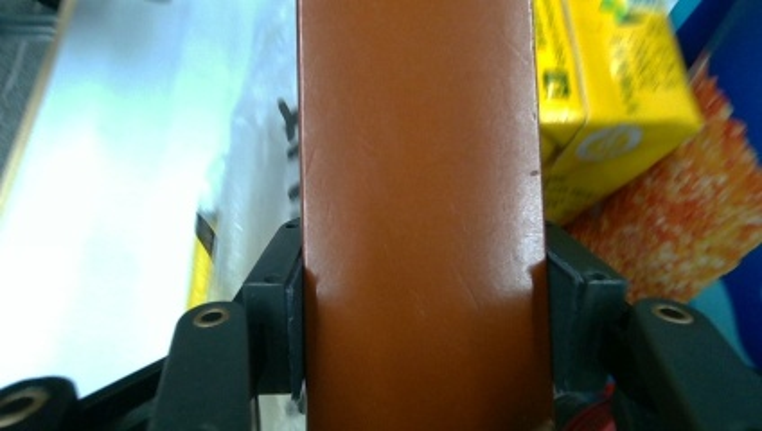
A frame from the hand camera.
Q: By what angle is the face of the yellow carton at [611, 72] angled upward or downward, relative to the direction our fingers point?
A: 36° up
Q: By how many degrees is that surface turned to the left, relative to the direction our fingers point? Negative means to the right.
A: 0
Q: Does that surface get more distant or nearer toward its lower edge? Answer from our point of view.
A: nearer
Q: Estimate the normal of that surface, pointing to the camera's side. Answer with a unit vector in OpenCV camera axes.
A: [0.01, -0.31, -0.95]
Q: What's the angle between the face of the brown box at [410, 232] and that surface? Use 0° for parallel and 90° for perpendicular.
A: 17°
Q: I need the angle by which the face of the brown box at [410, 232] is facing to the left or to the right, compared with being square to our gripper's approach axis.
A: 1° left
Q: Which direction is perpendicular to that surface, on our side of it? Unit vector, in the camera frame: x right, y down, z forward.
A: [-0.02, -0.02, -1.00]
